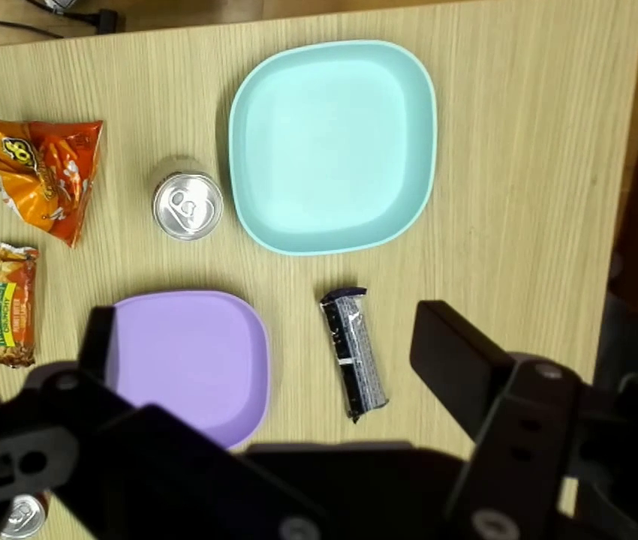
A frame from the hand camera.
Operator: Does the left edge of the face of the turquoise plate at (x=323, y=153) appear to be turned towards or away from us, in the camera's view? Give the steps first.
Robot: Normal (right, down, forward): x=0.28, y=0.31, z=-0.91
Result: Towards us
